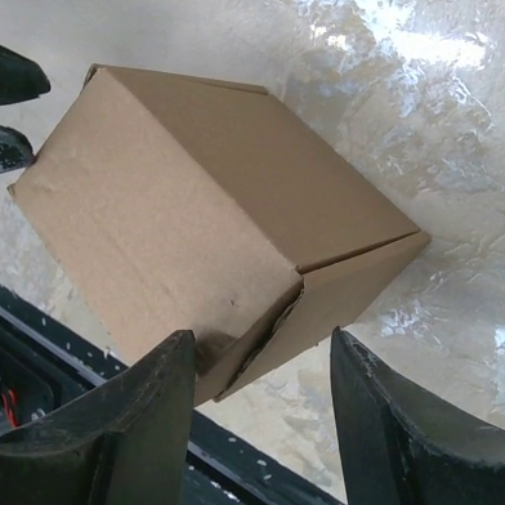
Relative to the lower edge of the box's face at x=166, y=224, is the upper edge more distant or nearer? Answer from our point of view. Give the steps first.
Normal (right, down, forward): [-0.42, -0.13, -0.90]
Result: more distant

